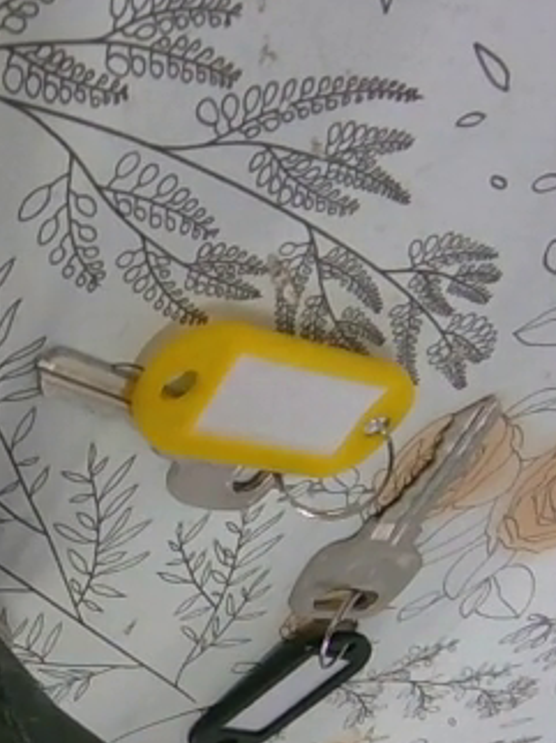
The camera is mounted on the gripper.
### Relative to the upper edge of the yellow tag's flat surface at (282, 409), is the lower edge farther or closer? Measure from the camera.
Farther

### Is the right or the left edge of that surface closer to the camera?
The left edge

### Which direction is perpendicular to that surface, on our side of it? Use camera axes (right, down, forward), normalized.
[0.48, 0.59, -0.65]

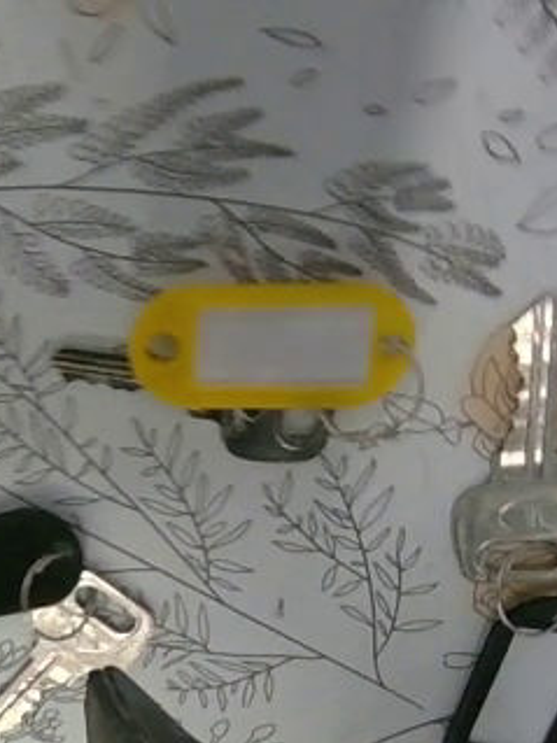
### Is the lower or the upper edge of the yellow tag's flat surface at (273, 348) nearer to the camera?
The upper edge

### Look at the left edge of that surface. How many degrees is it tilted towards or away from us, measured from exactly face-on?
Towards us by 5°

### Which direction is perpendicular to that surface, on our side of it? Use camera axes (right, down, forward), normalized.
[0.09, 0.25, -0.96]

